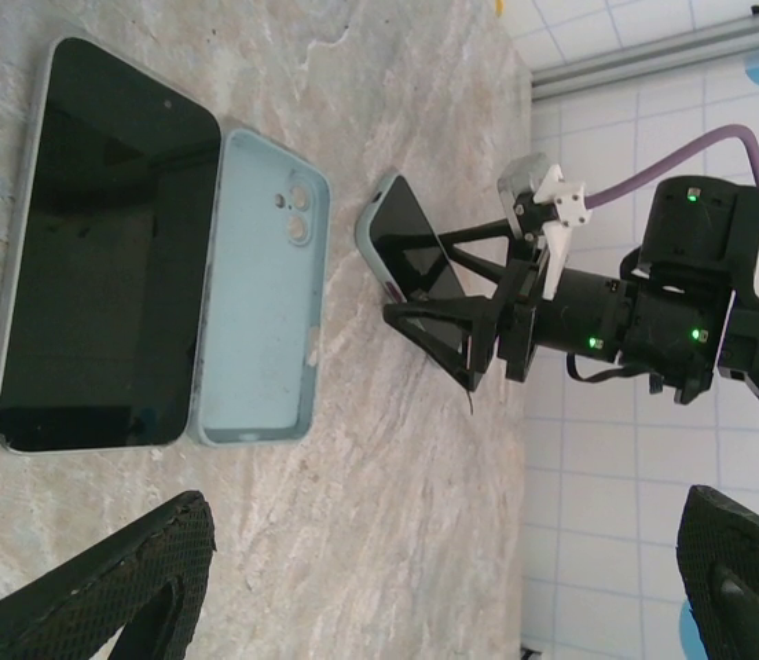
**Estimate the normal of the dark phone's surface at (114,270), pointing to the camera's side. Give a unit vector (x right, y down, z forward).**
(0.81, -0.01, -0.59)

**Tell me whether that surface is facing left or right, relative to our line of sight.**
Right

